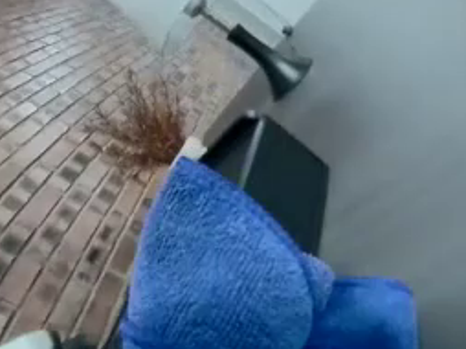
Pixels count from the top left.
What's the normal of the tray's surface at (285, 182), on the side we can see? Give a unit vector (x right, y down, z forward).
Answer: (0.53, -0.40, -0.75)
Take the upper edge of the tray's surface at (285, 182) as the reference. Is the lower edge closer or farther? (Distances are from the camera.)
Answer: closer
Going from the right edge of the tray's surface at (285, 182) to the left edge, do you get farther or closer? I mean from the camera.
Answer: closer
